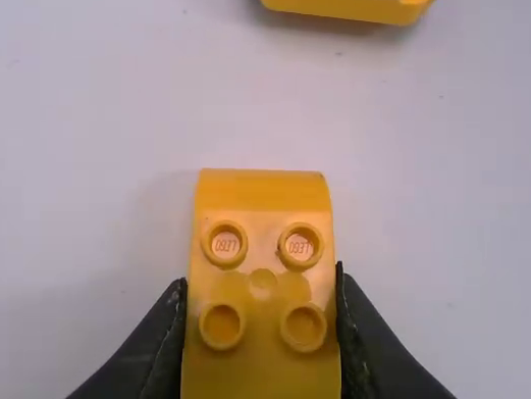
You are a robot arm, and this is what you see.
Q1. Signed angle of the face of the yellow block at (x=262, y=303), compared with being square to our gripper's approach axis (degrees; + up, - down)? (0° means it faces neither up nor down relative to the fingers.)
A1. 45

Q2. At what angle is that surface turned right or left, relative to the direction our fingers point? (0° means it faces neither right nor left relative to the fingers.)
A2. 1° left.

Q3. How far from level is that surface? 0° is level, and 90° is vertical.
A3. 4°.

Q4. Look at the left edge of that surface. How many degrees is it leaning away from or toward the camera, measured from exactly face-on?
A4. 1° toward.

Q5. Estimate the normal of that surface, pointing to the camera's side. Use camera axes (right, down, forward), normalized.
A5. [0.03, -0.23, -0.97]

